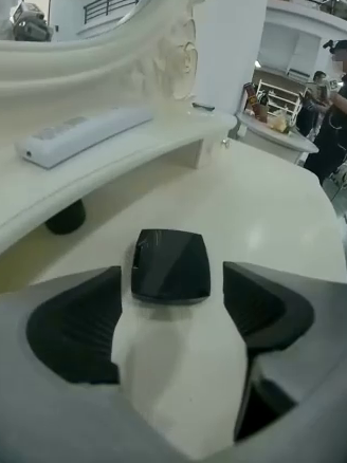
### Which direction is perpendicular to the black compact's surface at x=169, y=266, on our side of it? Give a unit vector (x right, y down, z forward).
(0.13, -0.58, -0.80)

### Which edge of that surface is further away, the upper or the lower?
Upper.

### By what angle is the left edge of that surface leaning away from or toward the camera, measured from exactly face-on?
7° toward.

